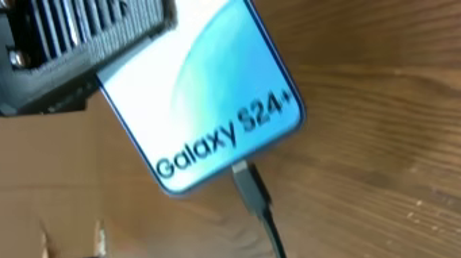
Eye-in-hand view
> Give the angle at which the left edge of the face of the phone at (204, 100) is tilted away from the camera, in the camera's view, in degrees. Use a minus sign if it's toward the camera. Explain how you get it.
Normal (right, down, forward): [-0.30, 0.14, -0.94]
Result: 21
